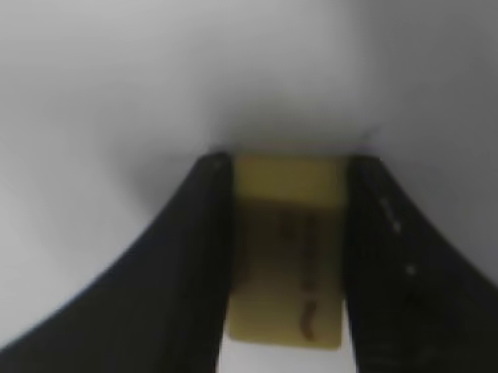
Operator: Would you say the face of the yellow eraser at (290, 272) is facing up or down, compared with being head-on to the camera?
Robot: Down.
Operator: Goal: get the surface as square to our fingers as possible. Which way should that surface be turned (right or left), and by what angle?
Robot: Turn it 7 deg right.
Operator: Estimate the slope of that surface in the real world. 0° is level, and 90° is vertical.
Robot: 5 deg.
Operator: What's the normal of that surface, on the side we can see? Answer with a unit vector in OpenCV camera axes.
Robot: (-0.16, 0.51, -0.84)
